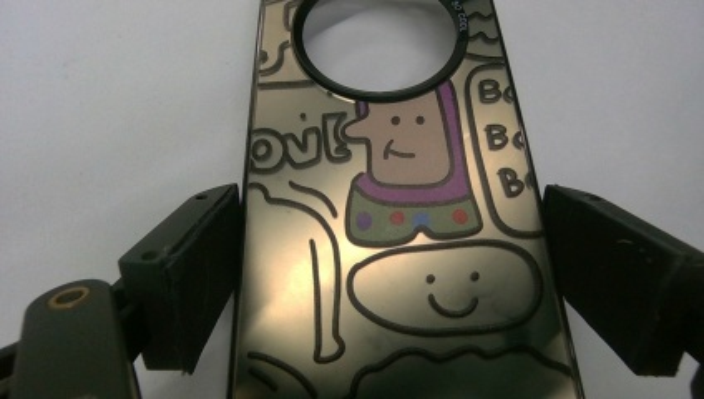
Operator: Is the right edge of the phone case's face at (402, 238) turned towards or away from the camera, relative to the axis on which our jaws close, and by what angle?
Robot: 1° towards
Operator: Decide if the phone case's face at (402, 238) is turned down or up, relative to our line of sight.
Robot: up
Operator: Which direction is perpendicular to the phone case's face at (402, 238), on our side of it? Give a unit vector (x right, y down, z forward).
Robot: x=-0.02, y=-0.34, z=-0.94
